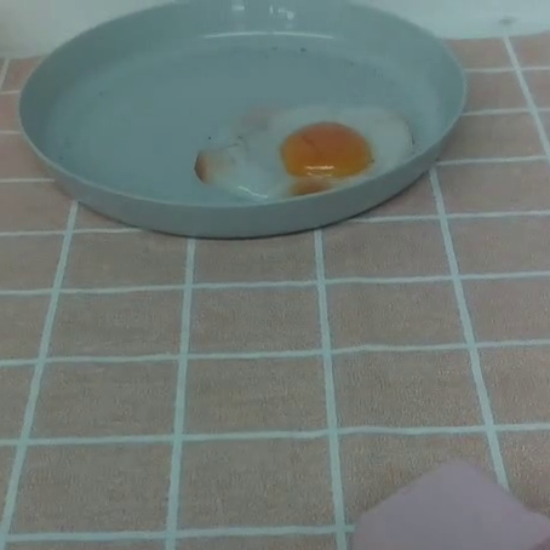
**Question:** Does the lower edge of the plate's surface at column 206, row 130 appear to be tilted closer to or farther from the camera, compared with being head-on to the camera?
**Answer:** closer to the camera

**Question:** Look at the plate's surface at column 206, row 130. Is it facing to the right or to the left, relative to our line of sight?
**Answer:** to the left

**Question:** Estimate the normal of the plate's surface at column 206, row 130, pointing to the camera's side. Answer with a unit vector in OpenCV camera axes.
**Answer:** (-0.08, -0.83, -0.56)

